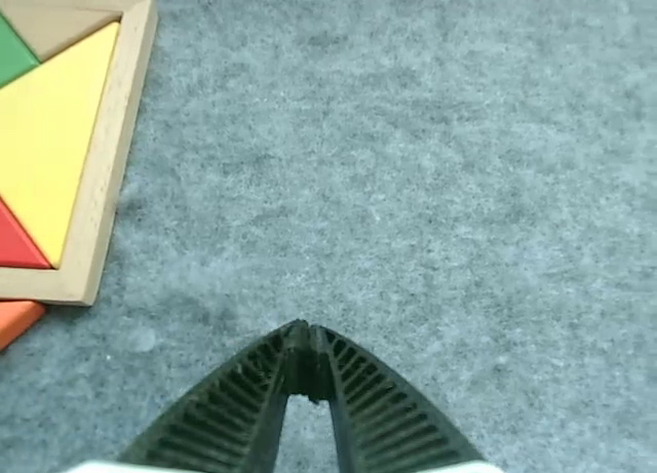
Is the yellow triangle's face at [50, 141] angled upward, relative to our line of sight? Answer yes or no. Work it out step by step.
Normal (right, down, forward): x=0.05, y=-0.32, z=-0.95
Result: yes

